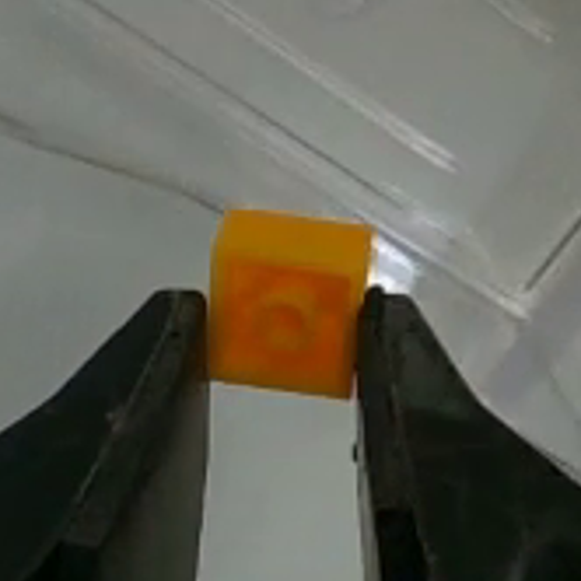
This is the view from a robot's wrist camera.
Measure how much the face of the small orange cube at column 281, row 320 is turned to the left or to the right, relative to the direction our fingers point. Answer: left by 9 degrees
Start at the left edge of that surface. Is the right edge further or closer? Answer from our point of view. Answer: closer
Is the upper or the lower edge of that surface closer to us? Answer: upper
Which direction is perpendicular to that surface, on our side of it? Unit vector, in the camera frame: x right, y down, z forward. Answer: x=-0.16, y=0.41, z=-0.90
